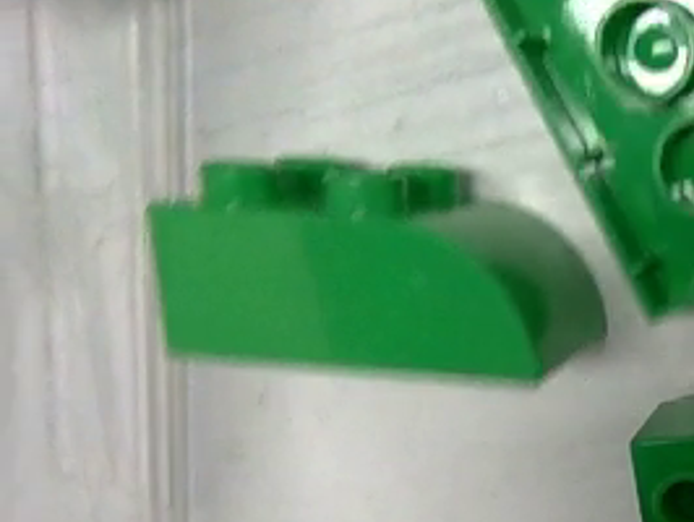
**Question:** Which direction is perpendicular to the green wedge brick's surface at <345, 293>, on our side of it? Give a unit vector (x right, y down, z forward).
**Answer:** x=-0.46, y=0.15, z=-0.87

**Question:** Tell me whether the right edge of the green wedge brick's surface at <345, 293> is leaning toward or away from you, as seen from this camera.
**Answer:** toward me

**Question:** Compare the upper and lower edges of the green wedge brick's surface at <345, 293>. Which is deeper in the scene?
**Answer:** the lower edge

